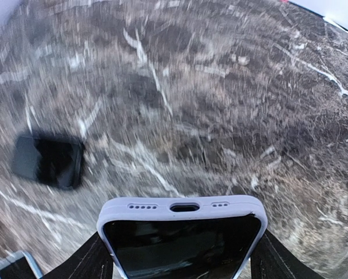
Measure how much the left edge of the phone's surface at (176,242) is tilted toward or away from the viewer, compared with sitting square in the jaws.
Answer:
3° toward
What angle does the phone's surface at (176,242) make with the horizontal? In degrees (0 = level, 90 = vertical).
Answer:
35°
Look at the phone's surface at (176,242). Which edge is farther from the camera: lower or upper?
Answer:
lower
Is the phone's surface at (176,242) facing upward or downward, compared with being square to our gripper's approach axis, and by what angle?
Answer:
1° up
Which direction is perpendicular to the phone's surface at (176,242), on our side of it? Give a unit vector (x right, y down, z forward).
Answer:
(0.02, 0.41, -0.91)
